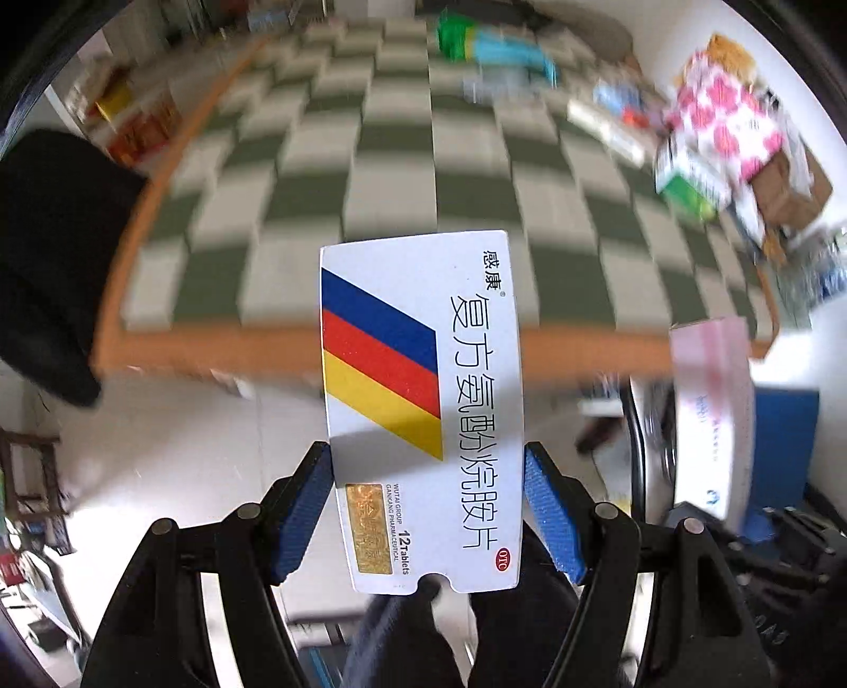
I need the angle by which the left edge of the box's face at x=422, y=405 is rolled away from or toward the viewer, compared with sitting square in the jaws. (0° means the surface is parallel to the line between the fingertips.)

Away by 6°.

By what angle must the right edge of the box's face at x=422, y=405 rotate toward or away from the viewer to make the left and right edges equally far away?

Turn it away from the viewer by 5°.

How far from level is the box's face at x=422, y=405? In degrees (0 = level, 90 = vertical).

13°.

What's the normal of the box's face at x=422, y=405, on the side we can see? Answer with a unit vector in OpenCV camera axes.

[-0.09, -0.08, -0.99]

